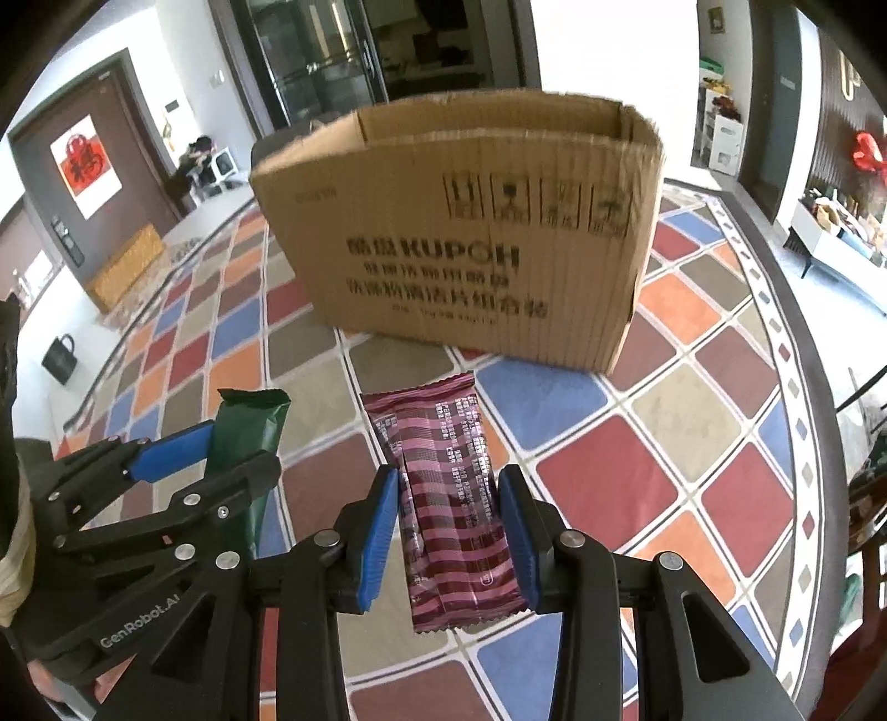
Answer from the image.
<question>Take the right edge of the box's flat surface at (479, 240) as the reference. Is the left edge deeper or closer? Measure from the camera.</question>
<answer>Deeper</answer>
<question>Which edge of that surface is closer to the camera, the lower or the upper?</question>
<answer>Upper</answer>
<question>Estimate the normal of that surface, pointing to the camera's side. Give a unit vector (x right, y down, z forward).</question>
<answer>[-0.35, 0.78, -0.52]</answer>
